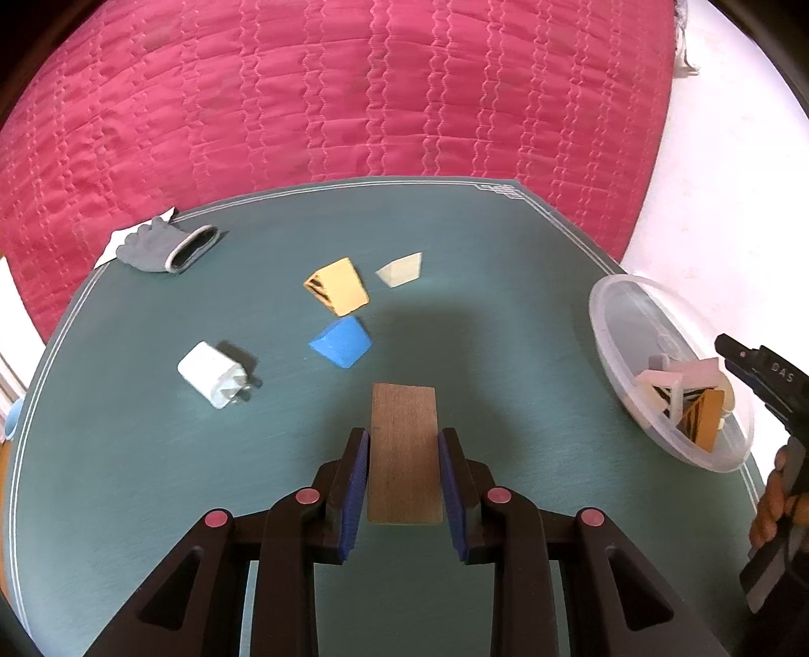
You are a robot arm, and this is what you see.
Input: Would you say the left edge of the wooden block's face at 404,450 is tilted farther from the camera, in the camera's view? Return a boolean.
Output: False
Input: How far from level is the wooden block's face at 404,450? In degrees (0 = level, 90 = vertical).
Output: 4°.
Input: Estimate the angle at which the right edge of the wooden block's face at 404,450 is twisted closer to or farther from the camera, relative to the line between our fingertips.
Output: Farther by 7°.
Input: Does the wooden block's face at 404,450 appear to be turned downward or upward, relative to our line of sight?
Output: Up.
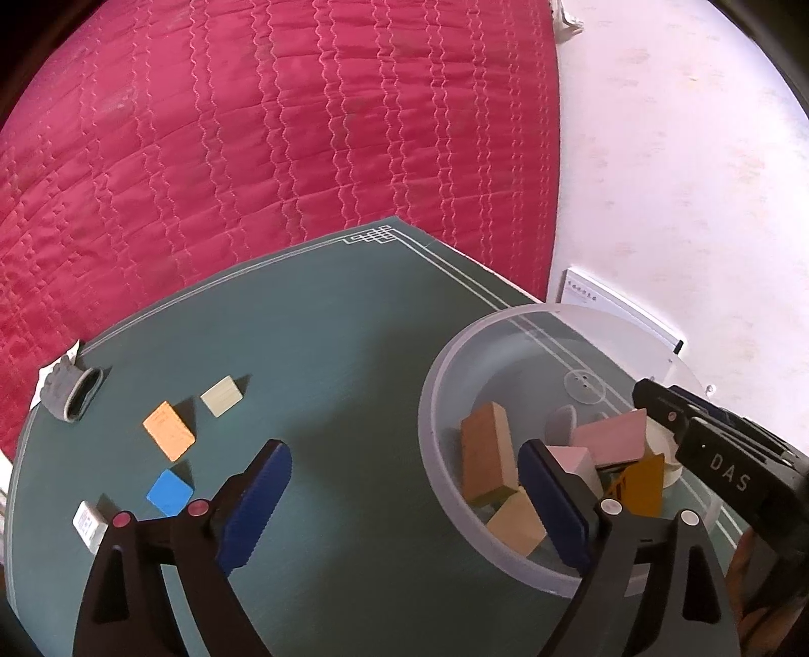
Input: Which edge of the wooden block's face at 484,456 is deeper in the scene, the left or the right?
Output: Left.
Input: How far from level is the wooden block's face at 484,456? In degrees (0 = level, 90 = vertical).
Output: 47°.
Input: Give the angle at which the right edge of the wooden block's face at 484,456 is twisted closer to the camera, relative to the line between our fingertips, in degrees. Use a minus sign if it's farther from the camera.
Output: 50
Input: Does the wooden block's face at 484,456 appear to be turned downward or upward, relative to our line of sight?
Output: Up.
